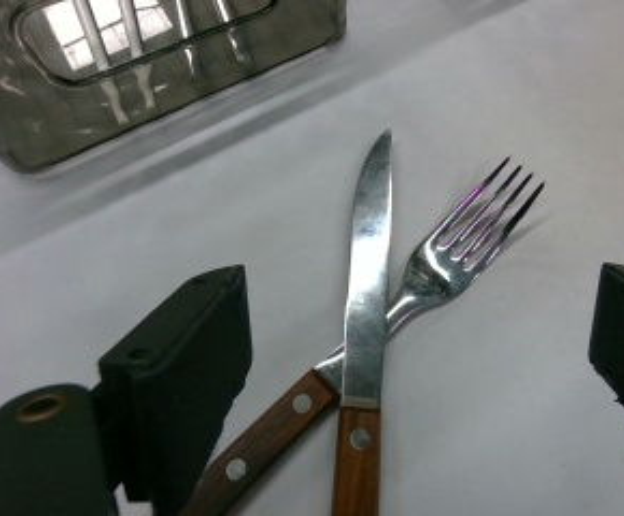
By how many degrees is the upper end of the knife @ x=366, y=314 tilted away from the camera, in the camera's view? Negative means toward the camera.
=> 21
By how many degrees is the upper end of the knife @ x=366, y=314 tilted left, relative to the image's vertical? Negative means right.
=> -4
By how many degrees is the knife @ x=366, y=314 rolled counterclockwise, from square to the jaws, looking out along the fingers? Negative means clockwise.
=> -3
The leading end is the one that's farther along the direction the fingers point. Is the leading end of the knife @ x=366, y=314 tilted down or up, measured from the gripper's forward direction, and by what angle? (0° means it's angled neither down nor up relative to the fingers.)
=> Up by 47°
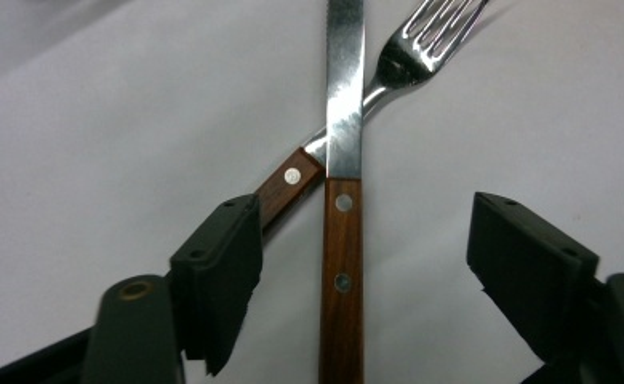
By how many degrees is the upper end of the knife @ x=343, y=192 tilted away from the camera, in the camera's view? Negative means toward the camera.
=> 14
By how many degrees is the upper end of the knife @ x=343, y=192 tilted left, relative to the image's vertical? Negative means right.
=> -1
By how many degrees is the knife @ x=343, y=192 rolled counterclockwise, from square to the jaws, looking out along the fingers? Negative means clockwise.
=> -1
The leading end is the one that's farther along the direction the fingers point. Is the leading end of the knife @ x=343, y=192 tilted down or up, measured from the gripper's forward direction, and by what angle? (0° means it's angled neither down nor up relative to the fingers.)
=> Up by 62°
